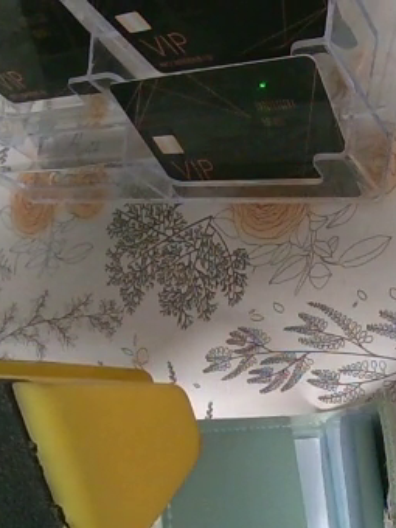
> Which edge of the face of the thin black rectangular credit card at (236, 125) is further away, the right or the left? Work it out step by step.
Normal (right, down, forward): [-0.46, 0.75, -0.47]
Result: The left edge.
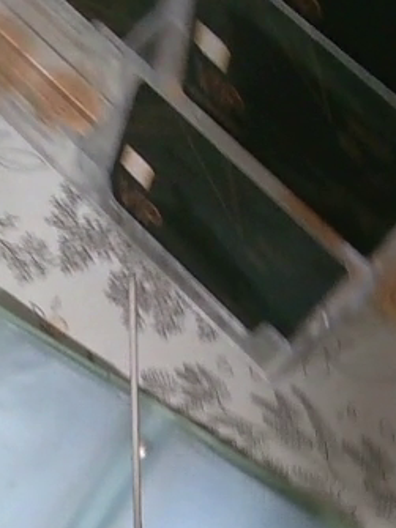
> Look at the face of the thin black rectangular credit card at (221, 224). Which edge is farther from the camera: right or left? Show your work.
Normal (right, down, forward): [-0.64, 0.39, -0.67]
Result: The left edge.
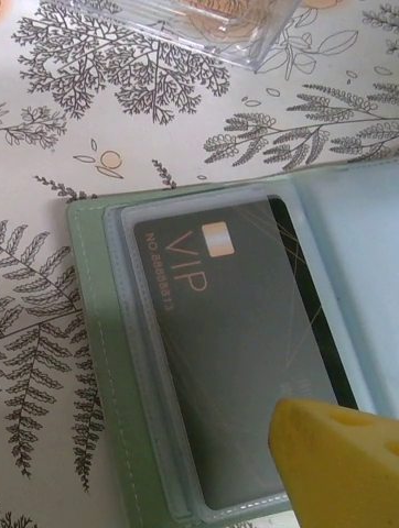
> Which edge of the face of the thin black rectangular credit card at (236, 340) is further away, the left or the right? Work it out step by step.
Normal (right, down, forward): [0.38, -0.25, -0.89]
Result: The right edge.
